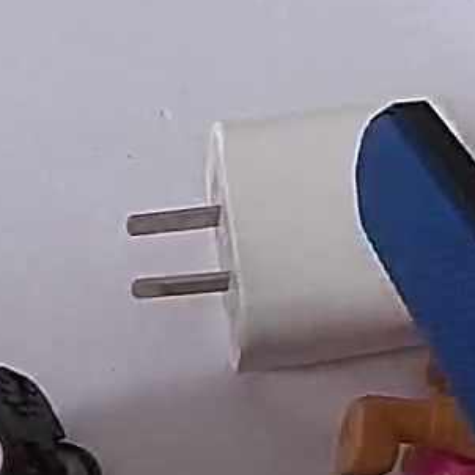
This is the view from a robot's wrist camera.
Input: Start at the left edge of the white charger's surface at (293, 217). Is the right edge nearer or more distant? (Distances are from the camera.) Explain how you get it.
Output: Normal (right, down, forward): (0.11, -0.39, -0.91)
Result: More distant
